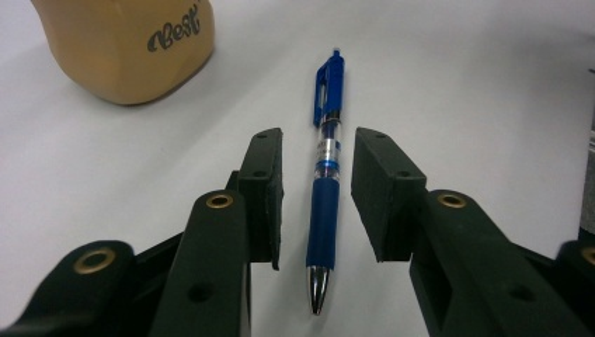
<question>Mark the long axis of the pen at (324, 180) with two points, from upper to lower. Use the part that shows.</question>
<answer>(331, 49) and (318, 314)</answer>
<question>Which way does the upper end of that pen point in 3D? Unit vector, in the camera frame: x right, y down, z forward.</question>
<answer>(0.09, -0.84, 0.53)</answer>
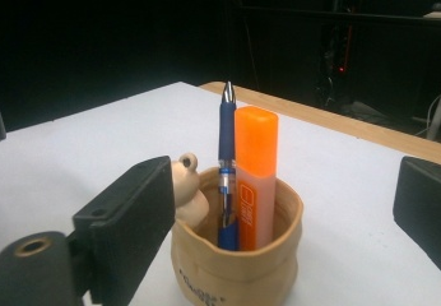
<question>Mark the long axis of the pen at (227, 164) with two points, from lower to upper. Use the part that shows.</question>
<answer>(228, 250) and (227, 80)</answer>
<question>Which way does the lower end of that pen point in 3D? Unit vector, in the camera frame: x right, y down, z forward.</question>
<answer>(0.01, 0.99, -0.10)</answer>
